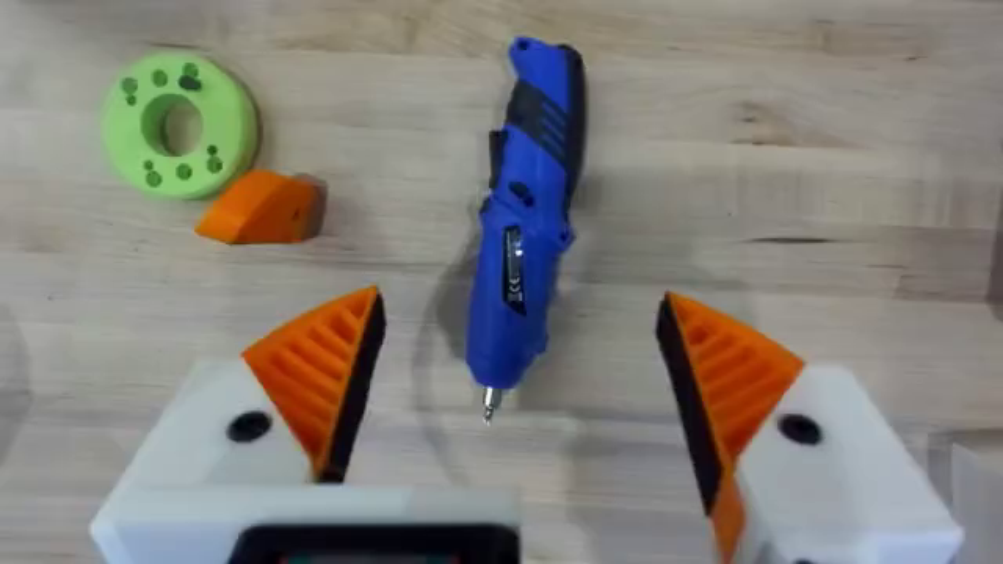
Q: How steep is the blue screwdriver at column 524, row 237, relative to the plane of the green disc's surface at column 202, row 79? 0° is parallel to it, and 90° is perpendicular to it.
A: 3°
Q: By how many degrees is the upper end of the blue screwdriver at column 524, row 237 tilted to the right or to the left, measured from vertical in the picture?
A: 10° right
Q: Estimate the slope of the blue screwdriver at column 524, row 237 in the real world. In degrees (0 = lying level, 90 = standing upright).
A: 3°
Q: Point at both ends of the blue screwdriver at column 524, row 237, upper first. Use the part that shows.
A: column 559, row 42 and column 491, row 424
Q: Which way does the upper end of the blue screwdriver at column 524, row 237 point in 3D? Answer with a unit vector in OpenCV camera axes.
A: (0.17, -0.98, -0.03)
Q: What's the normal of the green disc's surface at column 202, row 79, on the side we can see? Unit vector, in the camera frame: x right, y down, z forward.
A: (-0.03, 0.08, -1.00)
